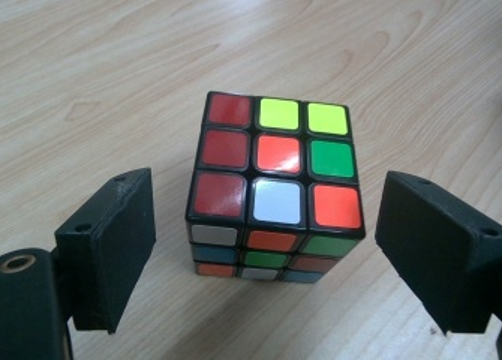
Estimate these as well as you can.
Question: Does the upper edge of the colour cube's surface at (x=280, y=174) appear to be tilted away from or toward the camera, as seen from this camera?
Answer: Away.

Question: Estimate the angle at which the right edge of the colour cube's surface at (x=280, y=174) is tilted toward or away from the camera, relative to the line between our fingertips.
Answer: 4° away.

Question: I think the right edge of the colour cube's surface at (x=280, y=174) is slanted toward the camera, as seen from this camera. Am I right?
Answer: No.

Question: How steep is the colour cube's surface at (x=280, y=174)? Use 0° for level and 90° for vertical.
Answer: 1°.

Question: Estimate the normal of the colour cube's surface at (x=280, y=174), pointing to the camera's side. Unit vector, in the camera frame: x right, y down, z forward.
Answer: [0.11, -0.50, -0.86]

